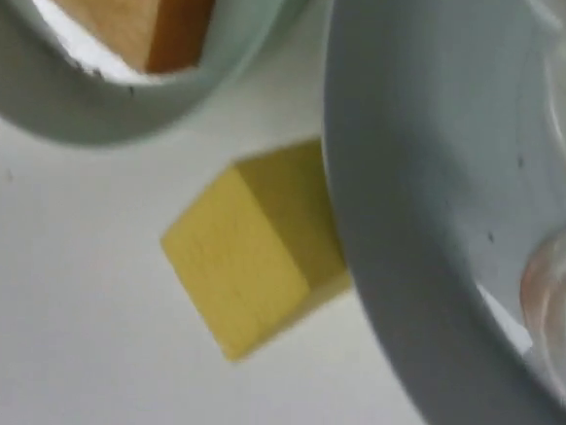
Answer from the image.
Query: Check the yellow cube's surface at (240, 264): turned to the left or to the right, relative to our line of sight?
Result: left
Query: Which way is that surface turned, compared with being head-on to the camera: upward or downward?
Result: down
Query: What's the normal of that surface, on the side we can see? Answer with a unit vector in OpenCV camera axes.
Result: (-0.66, 0.24, -0.71)
